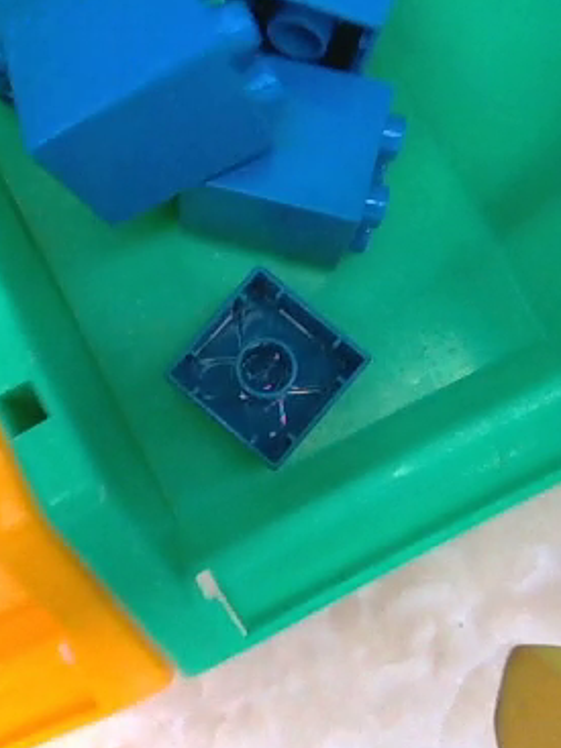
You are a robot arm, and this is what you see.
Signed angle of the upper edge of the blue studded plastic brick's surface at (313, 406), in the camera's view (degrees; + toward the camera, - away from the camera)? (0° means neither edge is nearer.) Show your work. Normal (right, down, forward): x=0.08, y=-0.14, z=-0.99
Result: -6
